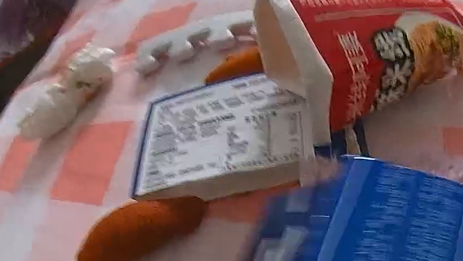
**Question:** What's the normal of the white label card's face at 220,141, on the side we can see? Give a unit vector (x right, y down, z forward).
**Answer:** x=-0.36, y=-0.59, z=-0.72

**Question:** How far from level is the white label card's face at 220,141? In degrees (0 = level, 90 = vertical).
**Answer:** 1°

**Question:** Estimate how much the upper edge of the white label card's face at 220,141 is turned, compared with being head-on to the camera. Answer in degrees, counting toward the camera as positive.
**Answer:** -38

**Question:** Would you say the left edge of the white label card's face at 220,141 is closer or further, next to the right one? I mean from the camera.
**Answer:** further

